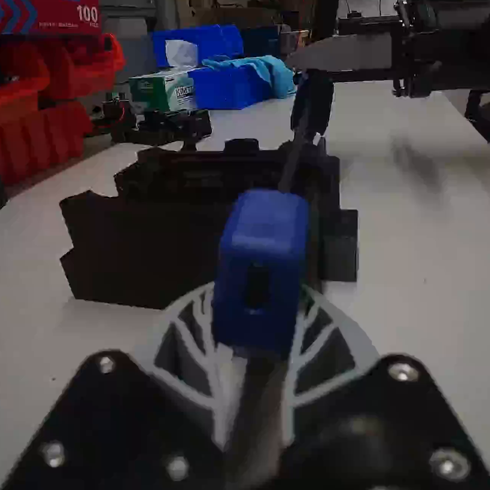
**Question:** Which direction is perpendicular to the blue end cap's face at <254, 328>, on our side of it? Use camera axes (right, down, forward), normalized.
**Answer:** x=-0.12, y=0.32, z=-0.94

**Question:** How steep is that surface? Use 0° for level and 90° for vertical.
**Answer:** 77 deg

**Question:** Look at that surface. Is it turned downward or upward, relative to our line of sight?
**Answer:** downward

